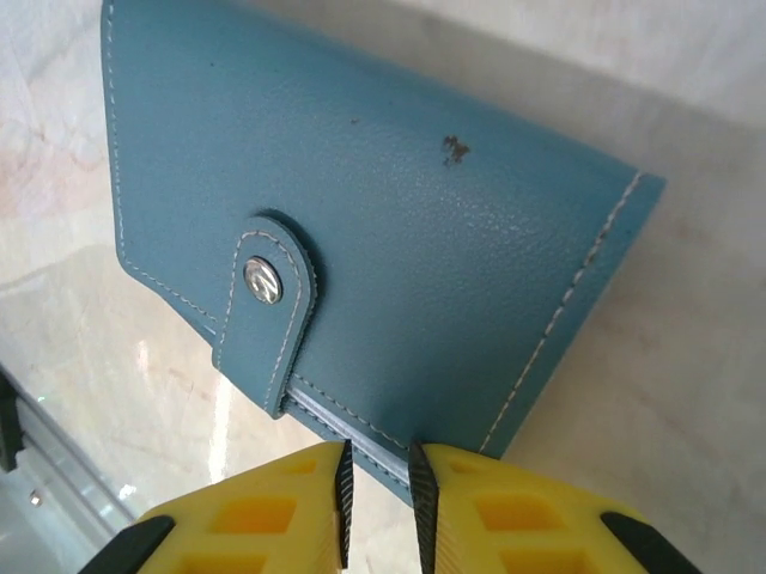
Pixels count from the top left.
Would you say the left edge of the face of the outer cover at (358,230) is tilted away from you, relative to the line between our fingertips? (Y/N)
Y
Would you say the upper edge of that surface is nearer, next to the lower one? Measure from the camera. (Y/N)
Y
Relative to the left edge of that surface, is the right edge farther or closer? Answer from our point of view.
Closer
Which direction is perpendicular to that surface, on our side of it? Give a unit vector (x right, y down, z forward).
x=-0.55, y=0.35, z=-0.76
